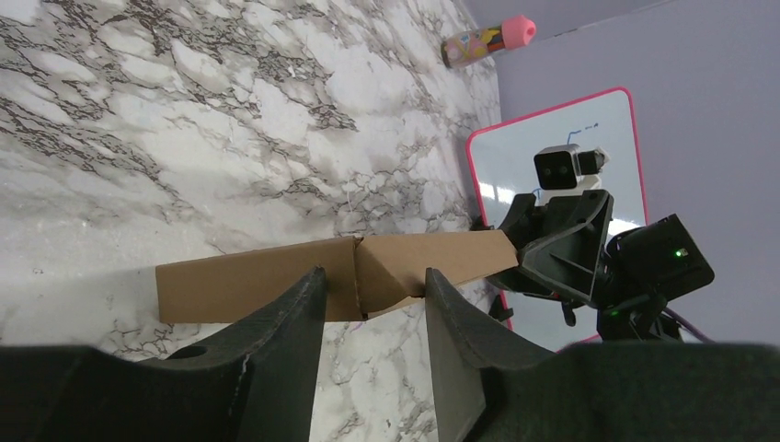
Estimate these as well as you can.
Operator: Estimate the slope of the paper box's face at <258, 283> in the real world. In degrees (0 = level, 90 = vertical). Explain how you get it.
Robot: Normal (right, down, forward): x=-0.48, y=0.03, z=-0.88
Up: x=0.85, y=-0.11, z=-0.51
Result: 88 degrees
